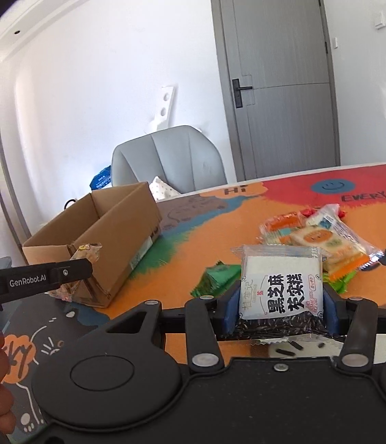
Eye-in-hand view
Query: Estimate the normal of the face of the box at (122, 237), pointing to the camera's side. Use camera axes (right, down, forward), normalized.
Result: [0.87, -0.17, -0.46]
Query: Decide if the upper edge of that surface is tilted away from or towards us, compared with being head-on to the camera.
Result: Away
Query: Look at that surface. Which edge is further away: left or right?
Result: Right
